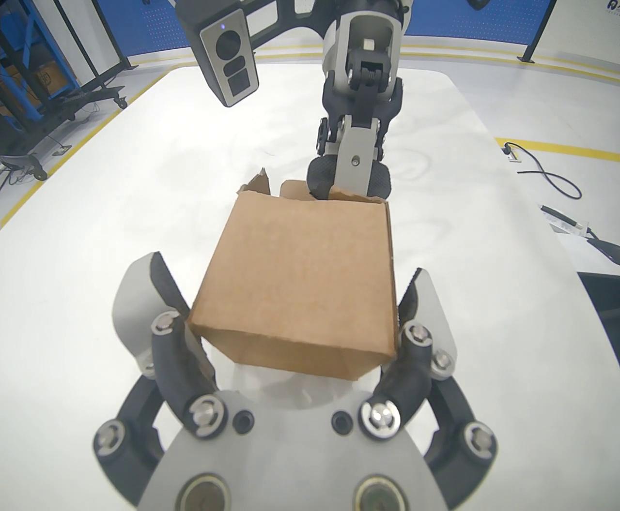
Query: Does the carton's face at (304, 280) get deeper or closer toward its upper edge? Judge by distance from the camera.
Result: deeper
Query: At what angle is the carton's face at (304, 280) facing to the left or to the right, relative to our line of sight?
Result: 2 degrees right
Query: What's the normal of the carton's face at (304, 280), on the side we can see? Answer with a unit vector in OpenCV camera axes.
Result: [0.05, -0.56, -0.83]
